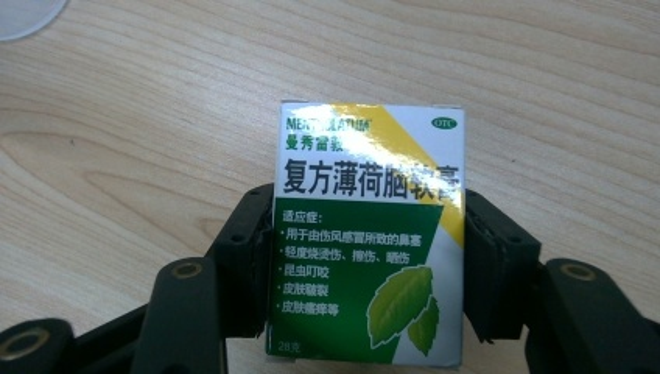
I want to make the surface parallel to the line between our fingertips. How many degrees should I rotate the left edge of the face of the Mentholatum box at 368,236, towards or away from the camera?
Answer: Turn it 2 degrees towards the camera.
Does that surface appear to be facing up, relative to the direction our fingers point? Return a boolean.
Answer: True
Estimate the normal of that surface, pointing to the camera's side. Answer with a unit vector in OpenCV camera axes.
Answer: x=-0.03, y=-0.09, z=-1.00
